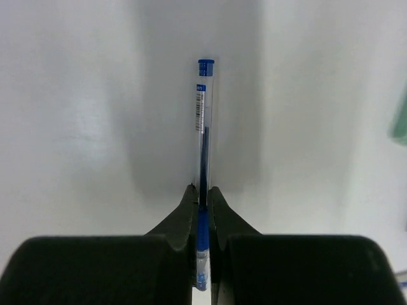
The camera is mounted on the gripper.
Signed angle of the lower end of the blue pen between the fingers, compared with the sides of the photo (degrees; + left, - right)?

0

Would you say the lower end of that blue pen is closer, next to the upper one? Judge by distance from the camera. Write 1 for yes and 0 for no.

0

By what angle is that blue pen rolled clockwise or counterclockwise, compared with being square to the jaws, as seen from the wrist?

1° clockwise

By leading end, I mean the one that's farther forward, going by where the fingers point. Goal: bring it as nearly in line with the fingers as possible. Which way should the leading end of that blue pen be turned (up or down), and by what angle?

turn it 55° down

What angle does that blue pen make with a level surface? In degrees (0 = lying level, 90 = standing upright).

7°

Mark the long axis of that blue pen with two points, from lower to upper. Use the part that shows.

(203, 290) and (203, 59)

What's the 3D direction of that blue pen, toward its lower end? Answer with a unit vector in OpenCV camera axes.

x=0.00, y=0.97, z=0.23

